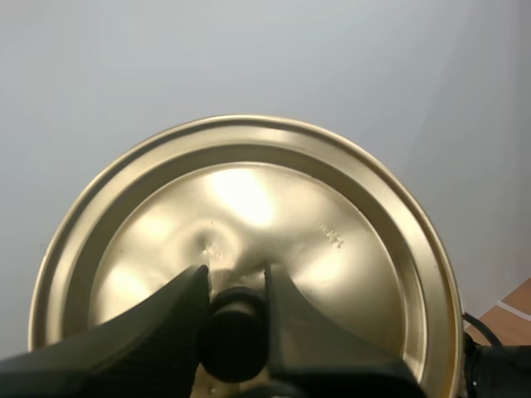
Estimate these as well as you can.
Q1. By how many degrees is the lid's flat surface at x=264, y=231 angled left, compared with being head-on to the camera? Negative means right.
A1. 3

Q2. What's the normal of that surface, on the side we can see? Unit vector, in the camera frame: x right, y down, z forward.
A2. (-0.05, -0.13, -0.99)

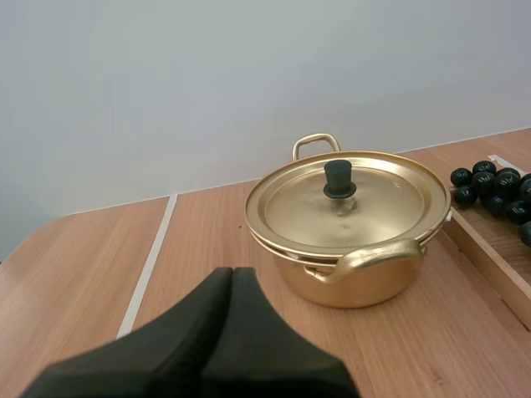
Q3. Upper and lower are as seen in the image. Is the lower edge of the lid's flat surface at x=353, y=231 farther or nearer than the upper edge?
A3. nearer

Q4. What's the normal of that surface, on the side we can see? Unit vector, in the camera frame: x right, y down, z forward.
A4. (-0.20, -0.86, -0.47)

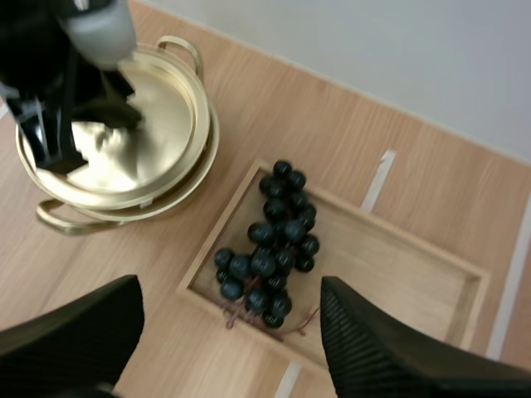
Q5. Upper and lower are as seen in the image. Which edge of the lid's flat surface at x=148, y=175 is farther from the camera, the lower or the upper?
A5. upper

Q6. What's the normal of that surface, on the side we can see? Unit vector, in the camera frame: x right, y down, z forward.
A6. (0.04, -0.31, -0.95)

